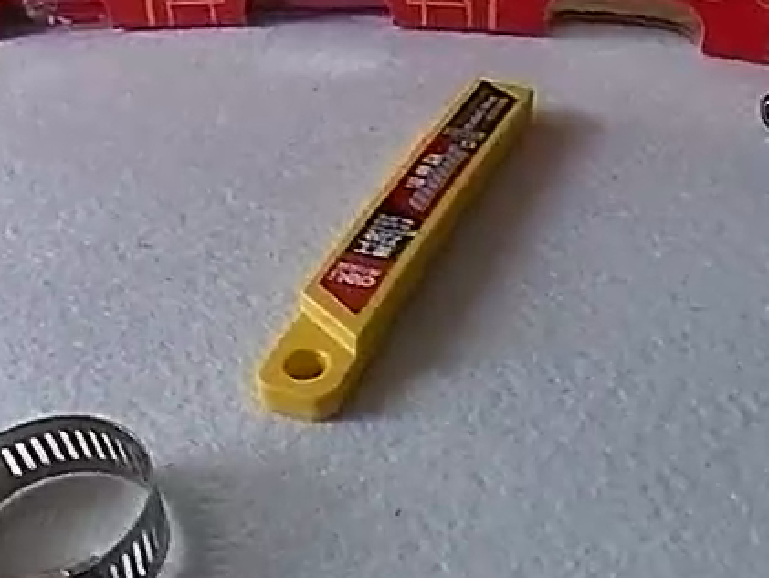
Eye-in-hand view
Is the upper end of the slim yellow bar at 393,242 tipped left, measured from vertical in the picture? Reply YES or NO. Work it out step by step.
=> Ends: upper 515,77; lower 276,413
Result: NO
